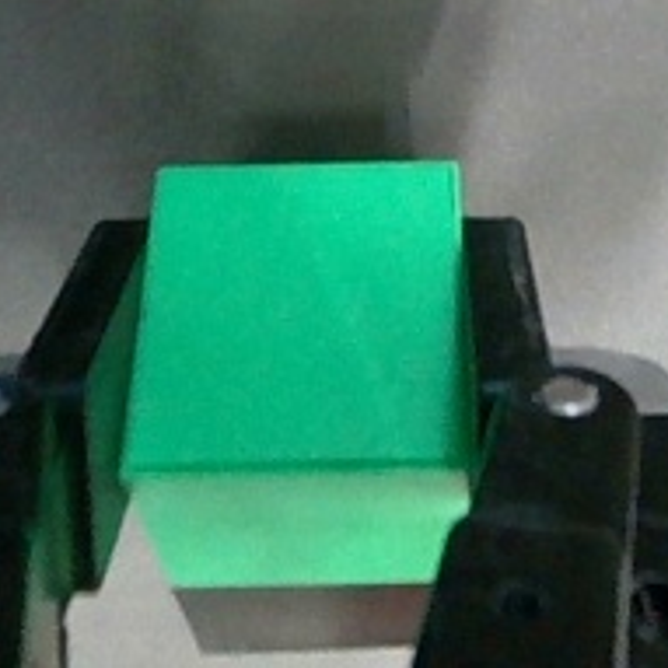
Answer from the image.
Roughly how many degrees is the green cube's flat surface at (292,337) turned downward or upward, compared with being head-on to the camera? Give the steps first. Normal (right, down, forward): [-0.05, -0.42, -0.91]
Result: 24 degrees up
